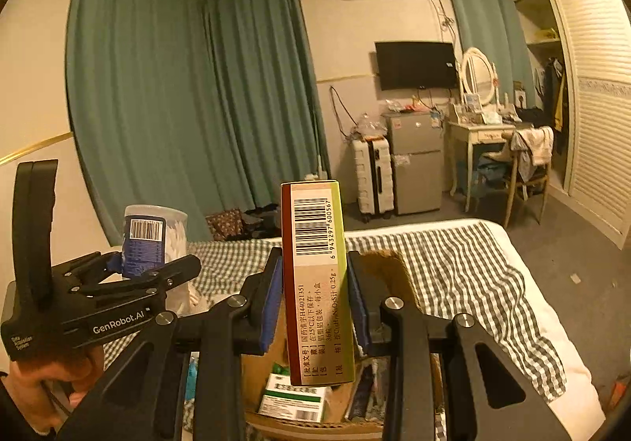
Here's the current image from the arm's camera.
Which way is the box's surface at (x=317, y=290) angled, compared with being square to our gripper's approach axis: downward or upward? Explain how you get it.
Normal (right, down, forward): (-0.01, -0.30, -0.95)
Fingers: (-0.01, -0.36, 0.93)
Result: Up.
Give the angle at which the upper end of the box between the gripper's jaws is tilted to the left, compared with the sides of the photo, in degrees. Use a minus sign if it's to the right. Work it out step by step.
Ends: upper (x=311, y=181); lower (x=323, y=385)
Result: 3
